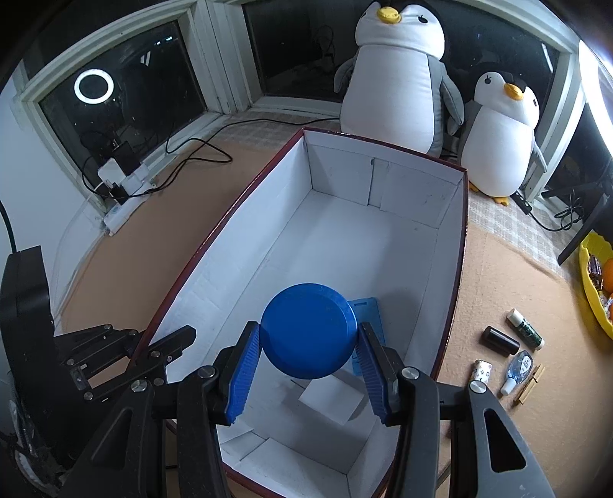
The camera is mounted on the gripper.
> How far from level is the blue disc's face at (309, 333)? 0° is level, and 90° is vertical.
19°
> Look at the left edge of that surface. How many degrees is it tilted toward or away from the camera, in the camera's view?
4° away
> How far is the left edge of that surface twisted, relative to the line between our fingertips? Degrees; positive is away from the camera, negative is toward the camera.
5
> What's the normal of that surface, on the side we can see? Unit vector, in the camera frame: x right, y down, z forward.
(-0.08, -0.25, -0.97)
